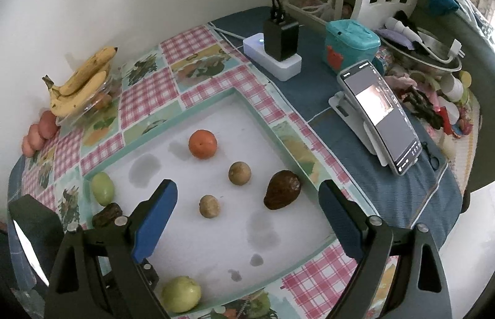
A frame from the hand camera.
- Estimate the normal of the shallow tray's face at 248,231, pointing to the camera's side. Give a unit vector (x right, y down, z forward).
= (-0.11, -0.37, -0.92)
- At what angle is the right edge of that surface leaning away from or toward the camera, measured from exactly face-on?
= Toward the camera by 6 degrees
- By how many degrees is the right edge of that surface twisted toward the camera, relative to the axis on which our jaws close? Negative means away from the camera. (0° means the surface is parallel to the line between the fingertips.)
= 7
